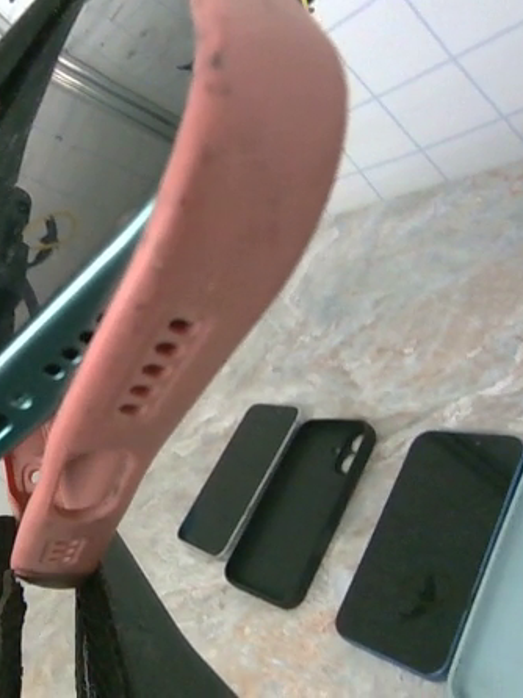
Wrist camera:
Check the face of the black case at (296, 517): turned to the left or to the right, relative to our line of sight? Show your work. Normal (right, down, forward): x=-0.62, y=-0.61, z=-0.50
Result: to the left
